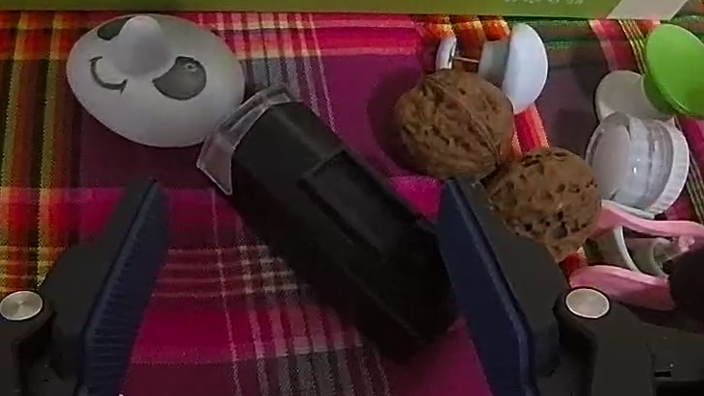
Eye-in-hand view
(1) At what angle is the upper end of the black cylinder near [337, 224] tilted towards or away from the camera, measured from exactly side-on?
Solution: 1° towards
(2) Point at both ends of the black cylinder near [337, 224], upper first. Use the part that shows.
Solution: [234, 110] and [443, 334]
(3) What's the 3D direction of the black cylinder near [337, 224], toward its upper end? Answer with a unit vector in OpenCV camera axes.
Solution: x=-0.68, y=-0.73, z=0.00
